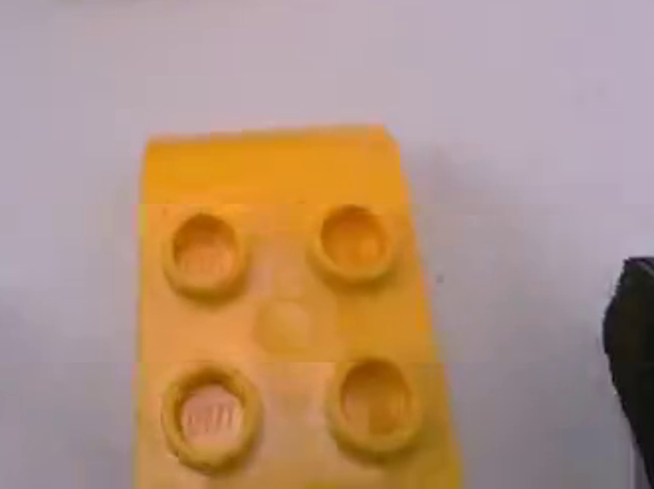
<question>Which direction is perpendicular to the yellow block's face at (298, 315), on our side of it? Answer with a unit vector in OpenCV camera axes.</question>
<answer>(0.06, -0.37, -0.93)</answer>
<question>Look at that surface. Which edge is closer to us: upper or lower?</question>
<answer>lower</answer>
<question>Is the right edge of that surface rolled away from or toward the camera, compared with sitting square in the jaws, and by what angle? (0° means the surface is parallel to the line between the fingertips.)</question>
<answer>toward by 1°</answer>
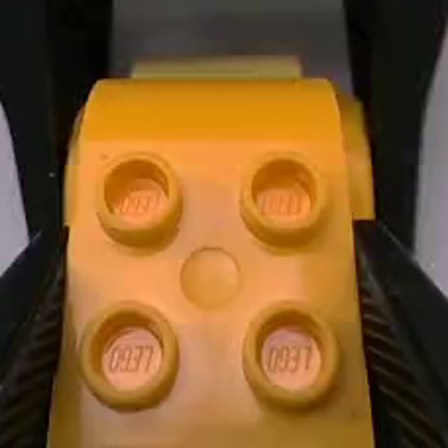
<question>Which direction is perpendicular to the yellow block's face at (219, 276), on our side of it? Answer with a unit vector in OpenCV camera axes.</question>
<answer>(-0.01, -0.23, -0.97)</answer>
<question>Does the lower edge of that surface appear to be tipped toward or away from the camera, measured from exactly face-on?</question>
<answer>toward</answer>
